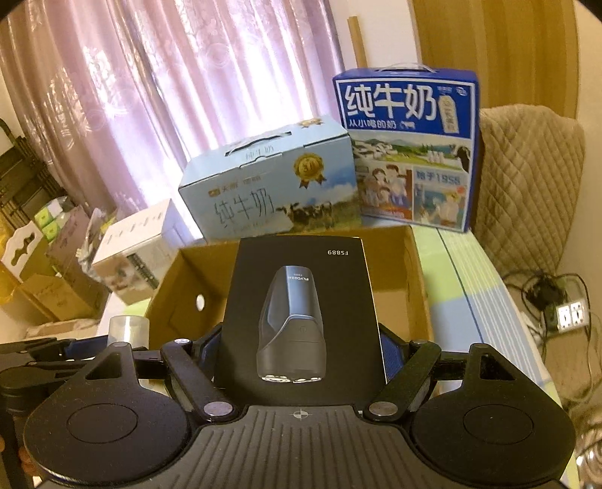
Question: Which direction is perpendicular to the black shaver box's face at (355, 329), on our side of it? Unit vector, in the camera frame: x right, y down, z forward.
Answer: x=-0.01, y=-0.70, z=-0.71

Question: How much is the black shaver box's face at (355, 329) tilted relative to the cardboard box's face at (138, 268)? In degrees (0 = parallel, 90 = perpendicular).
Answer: 84 degrees

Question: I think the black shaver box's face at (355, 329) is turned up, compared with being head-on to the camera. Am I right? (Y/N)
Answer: Y

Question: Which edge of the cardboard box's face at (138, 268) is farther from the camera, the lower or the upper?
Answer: Lower

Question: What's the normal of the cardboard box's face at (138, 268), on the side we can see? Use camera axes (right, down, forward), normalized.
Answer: x=0.23, y=0.62, z=-0.75

